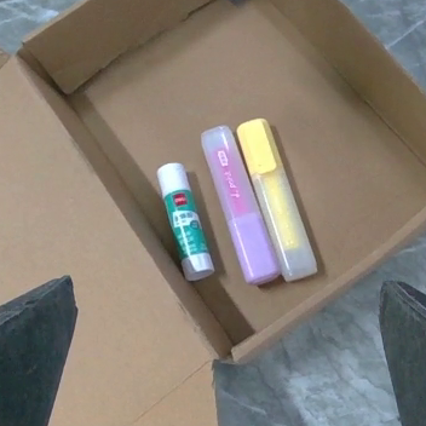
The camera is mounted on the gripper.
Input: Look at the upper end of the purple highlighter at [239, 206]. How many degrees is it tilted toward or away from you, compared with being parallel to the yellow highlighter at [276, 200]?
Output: 3° away from me
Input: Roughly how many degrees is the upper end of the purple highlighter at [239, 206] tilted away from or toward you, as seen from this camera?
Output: 24° away from me
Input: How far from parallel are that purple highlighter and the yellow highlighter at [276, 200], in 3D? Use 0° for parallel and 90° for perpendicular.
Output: 4°
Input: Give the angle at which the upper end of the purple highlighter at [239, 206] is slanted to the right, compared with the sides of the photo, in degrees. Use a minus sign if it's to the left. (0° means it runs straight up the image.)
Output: -19
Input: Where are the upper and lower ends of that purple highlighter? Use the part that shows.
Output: [212, 128] and [266, 282]
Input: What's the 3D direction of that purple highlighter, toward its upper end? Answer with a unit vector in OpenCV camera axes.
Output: x=-0.28, y=-0.87, z=0.40
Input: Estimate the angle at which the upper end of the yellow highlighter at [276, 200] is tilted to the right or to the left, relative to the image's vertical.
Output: 19° to the left
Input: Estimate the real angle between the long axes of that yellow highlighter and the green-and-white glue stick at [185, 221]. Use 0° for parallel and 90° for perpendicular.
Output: 2°
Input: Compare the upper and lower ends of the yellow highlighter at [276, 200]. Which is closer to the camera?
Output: The lower end
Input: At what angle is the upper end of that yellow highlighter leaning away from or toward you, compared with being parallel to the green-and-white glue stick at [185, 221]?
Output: 1° toward me
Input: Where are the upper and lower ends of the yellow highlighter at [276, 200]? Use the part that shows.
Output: [249, 121] and [302, 278]
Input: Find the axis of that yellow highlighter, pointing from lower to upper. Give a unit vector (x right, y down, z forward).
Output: x=-0.26, y=-0.90, z=0.34
